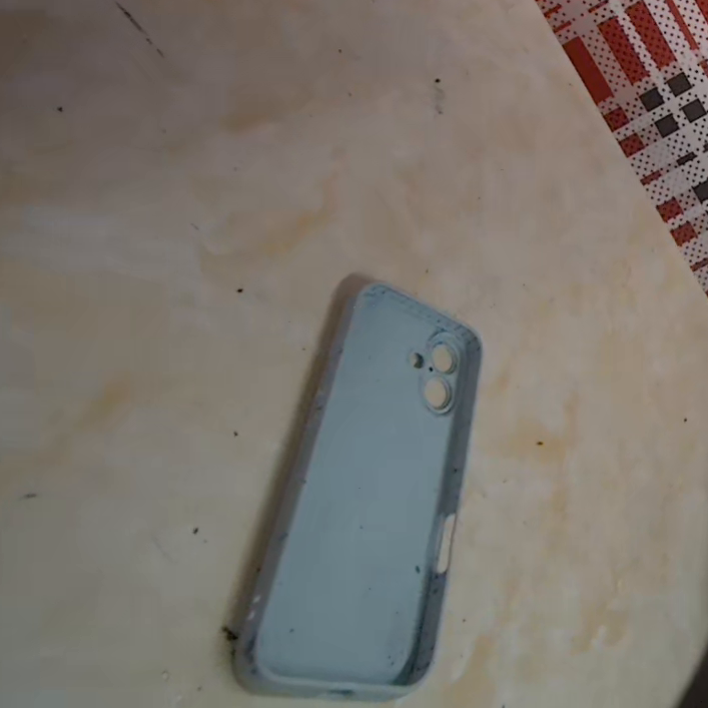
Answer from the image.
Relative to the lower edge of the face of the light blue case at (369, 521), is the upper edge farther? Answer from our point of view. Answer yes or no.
Yes.
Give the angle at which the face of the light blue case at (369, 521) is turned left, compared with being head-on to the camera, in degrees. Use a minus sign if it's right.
-41
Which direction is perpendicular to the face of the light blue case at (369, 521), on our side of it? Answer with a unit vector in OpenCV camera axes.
(0.63, -0.32, -0.71)
